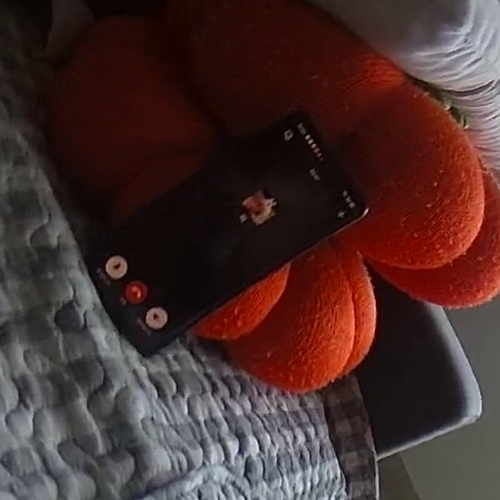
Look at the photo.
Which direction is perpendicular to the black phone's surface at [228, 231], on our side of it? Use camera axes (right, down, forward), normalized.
x=0.04, y=0.12, z=-0.99

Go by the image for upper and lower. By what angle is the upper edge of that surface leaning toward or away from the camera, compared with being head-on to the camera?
toward by 5 deg

